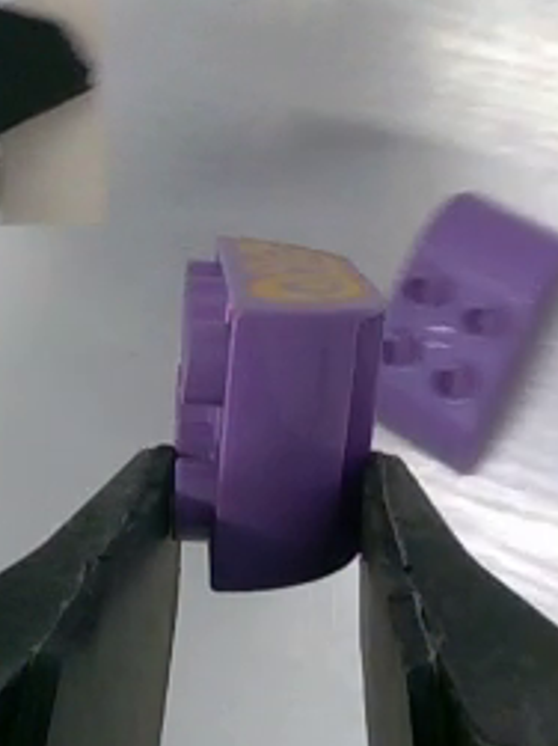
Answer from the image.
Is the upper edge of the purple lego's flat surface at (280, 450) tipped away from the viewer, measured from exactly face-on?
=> no
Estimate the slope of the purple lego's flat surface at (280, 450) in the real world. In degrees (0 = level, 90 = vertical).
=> 36 degrees
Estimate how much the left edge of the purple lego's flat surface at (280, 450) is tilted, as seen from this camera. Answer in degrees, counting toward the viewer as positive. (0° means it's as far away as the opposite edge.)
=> 5
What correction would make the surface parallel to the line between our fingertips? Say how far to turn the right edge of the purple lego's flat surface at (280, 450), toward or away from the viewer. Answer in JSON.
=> {"turn": "toward", "degrees": 6}
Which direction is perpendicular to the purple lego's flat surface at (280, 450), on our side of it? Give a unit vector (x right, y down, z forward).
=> [0.07, 0.33, -0.94]
